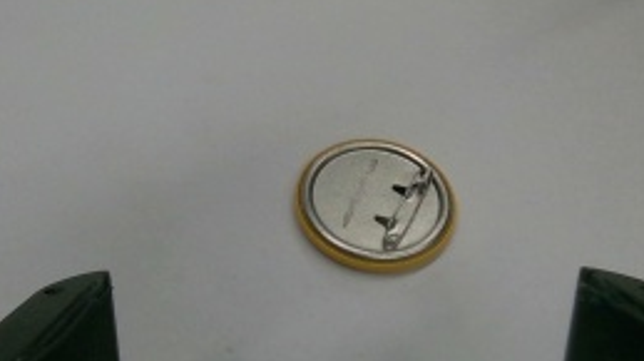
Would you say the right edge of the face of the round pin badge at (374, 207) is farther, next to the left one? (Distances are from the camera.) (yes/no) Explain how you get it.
Normal (right, down, forward): (0.08, -0.65, -0.76)
Result: yes
